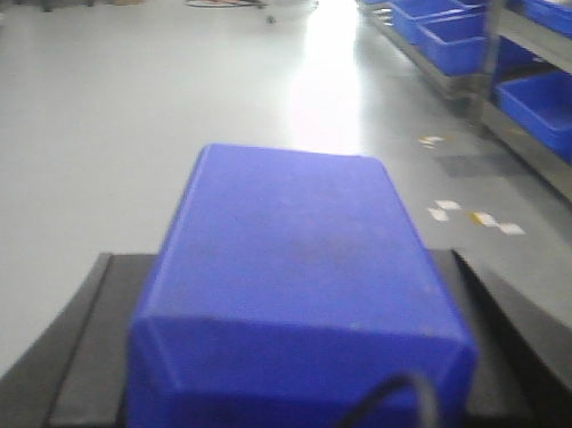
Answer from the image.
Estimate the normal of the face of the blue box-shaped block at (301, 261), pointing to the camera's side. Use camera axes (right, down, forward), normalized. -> x=0.06, y=-0.85, z=-0.52
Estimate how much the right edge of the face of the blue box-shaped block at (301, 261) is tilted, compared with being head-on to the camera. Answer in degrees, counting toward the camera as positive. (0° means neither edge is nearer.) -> -7
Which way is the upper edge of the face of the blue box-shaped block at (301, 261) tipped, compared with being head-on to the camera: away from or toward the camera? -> away
